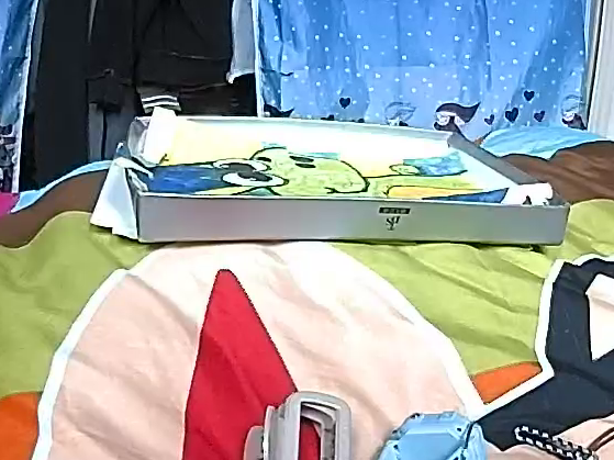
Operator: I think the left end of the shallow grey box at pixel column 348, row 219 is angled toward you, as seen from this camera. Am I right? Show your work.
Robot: Ends: left column 127, row 220; right column 568, row 228
Axis, right to left (right, down, forward): (-0.97, 0.00, -0.24)
Result: Yes
